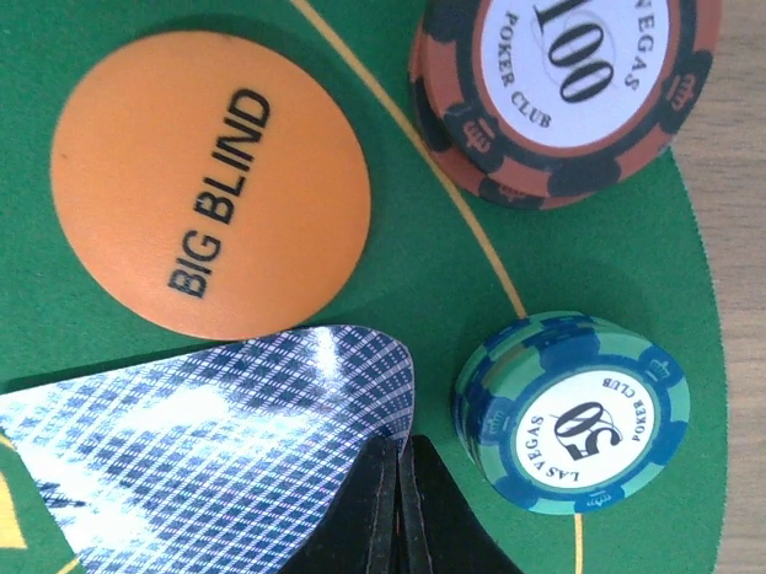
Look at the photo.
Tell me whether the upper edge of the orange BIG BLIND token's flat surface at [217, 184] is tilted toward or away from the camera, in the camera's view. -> Toward the camera.
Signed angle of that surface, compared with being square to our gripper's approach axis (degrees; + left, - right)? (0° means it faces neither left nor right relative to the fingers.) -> -6
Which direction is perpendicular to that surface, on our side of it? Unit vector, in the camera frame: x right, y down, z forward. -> [0.08, 0.36, -0.93]
